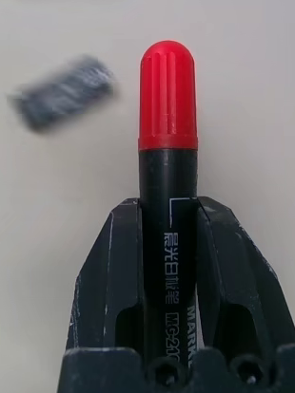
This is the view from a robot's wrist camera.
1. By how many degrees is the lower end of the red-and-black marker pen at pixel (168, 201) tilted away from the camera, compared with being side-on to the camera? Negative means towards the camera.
-1
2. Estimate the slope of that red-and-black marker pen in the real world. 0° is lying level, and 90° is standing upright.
3°.
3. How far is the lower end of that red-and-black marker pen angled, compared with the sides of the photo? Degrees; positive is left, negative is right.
-1
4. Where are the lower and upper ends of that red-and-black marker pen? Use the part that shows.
(170, 366) and (166, 41)
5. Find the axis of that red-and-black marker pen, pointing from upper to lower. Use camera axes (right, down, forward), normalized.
(0.01, 1.00, -0.04)
